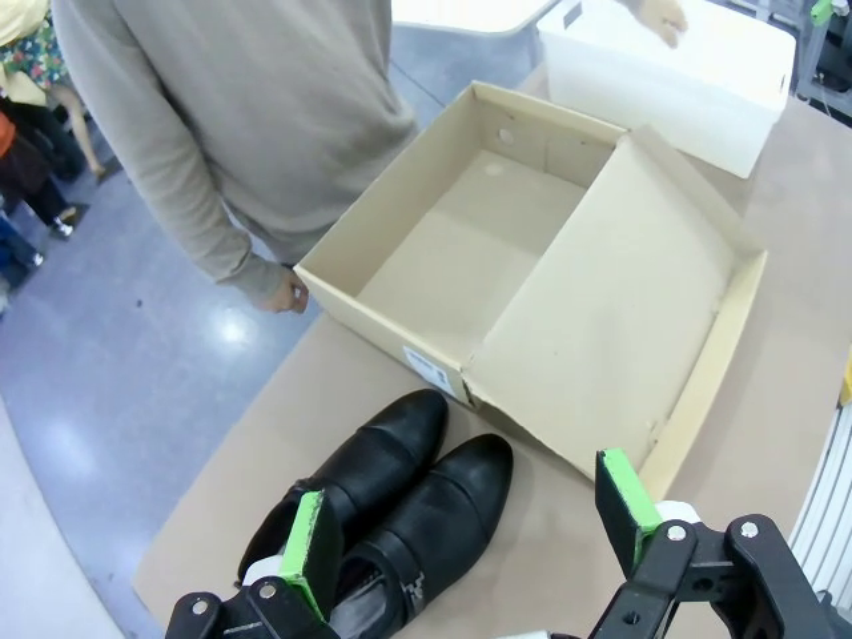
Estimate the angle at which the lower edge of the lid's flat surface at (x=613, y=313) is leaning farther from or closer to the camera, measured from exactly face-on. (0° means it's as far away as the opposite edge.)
9° closer to the camera
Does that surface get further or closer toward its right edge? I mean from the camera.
further
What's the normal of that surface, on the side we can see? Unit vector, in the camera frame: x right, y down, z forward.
(0.28, -0.11, -0.95)
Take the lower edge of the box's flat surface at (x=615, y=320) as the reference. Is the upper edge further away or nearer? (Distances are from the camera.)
further away
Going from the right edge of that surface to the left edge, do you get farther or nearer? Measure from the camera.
nearer
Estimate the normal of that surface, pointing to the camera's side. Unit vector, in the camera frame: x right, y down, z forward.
(0.28, -0.11, -0.95)
